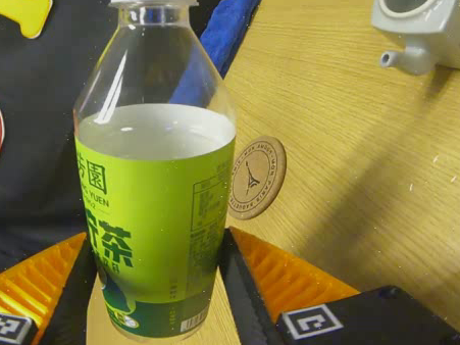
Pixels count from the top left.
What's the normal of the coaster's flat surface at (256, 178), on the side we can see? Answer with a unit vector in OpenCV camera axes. (-0.80, -0.30, -0.52)
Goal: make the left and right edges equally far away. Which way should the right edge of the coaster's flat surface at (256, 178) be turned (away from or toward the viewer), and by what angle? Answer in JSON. {"turn": "away", "degrees": 52}
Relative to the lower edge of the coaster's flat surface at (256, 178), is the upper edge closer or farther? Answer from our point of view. Farther.
